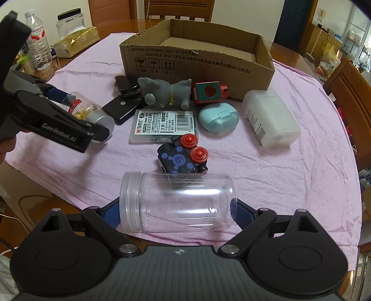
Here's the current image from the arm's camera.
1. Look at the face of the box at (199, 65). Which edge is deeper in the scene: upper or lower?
Lower.
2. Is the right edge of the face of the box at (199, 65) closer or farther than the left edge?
Closer.
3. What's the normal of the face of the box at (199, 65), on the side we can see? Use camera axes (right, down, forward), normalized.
x=-0.27, y=0.79, z=-0.56
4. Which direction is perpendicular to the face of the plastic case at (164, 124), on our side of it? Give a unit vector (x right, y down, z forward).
x=0.06, y=-0.56, z=-0.82
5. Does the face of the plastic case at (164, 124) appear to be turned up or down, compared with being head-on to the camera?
Up.
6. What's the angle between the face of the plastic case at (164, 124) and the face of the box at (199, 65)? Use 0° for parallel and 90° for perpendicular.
90 degrees.
